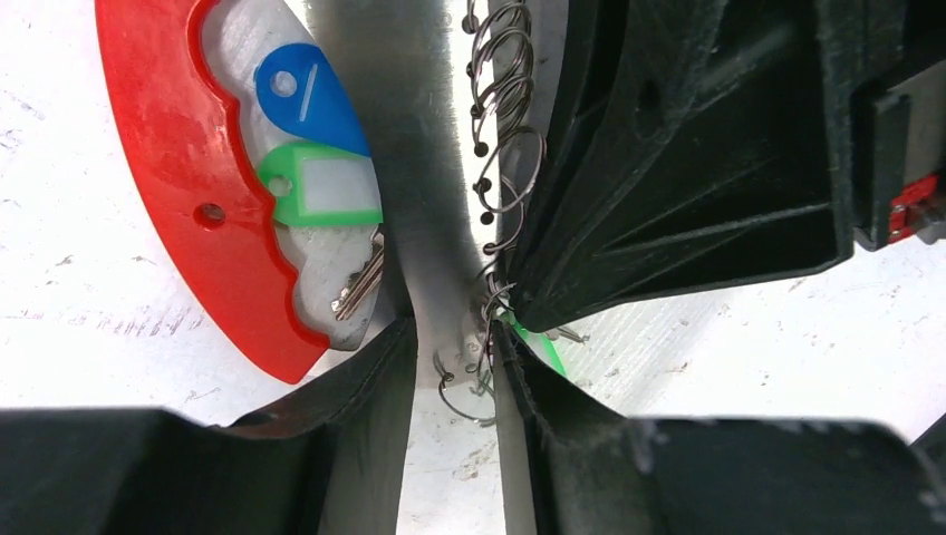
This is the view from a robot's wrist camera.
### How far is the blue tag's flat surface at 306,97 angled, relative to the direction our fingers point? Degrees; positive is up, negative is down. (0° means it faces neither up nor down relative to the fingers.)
33

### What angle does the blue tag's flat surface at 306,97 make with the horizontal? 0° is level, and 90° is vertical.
7 degrees

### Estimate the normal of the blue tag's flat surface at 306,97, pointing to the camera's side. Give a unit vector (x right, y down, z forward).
x=0.24, y=0.29, z=-0.93

